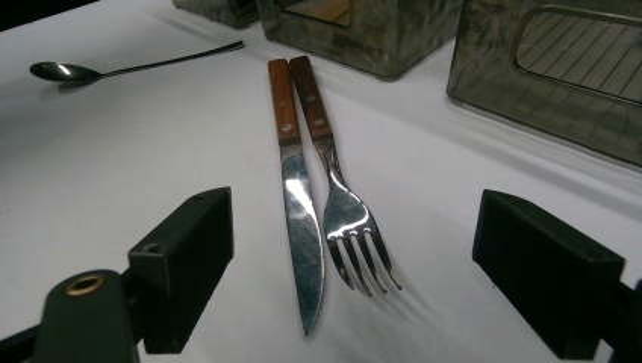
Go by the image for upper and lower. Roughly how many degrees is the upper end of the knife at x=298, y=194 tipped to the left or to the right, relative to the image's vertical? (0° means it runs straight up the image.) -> 8° to the left
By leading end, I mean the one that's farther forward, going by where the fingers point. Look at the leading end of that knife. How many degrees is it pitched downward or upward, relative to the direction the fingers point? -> 32° upward
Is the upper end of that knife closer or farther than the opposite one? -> Farther
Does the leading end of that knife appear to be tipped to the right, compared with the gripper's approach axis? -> No
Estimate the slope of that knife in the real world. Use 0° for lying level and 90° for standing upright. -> 4°
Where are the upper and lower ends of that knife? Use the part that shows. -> x=279, y=59 and x=317, y=333
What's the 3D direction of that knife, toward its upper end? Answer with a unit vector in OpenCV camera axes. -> [-0.15, -0.75, 0.64]
